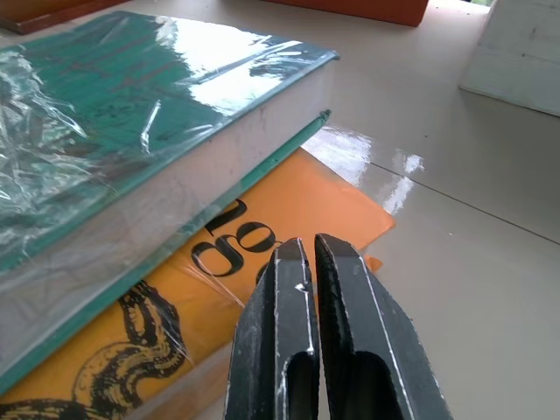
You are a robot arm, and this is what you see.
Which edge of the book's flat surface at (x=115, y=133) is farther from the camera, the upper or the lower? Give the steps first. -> Normal (right, down, forward): (-0.03, -0.71, -0.70)
Result: Upper
